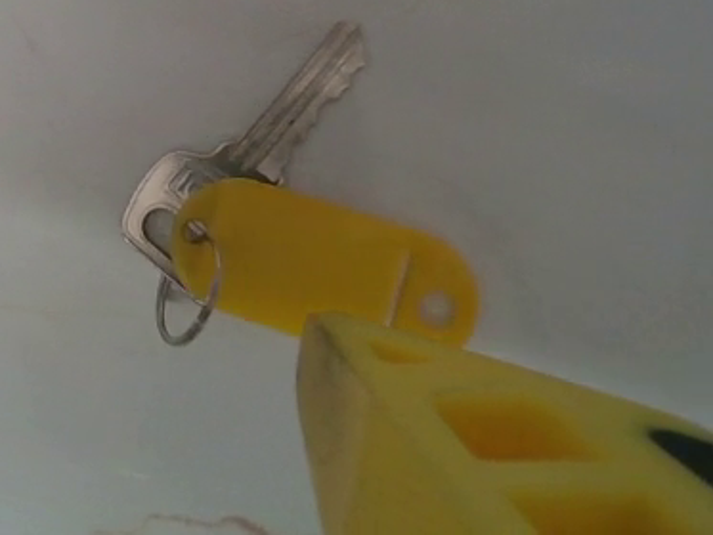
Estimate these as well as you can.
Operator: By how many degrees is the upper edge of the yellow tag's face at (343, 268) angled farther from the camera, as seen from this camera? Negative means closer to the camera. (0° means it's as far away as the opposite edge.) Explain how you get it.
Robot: Normal (right, down, forward): (0.16, 0.12, -0.98)
Result: -7
